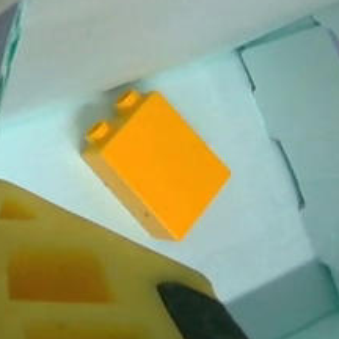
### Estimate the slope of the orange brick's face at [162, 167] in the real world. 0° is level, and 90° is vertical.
5°

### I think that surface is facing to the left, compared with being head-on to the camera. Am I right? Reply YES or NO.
NO

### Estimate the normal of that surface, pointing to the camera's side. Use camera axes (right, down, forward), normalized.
x=0.55, y=-0.04, z=-0.84

